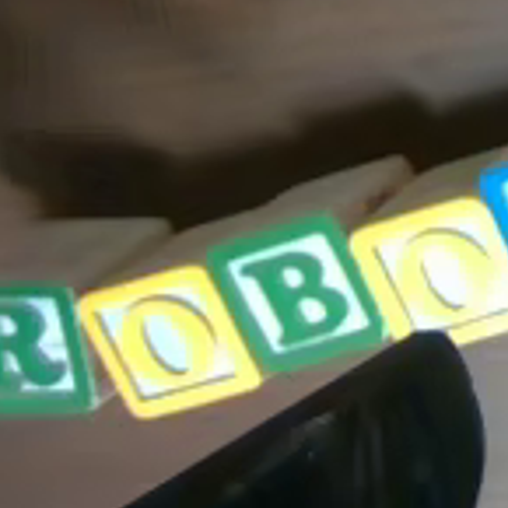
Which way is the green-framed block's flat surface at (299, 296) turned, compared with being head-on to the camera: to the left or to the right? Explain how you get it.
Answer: Normal (right, down, forward): [-0.54, 0.42, -0.73]
Result: Left
